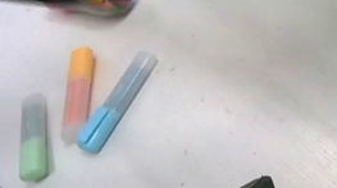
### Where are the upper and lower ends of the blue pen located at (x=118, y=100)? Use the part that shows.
(x=151, y=53) and (x=84, y=150)

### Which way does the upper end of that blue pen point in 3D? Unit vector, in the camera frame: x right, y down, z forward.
[0.48, -0.81, 0.33]

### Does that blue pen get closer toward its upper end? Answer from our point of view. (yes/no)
no

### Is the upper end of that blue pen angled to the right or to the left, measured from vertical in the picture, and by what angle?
right by 35°

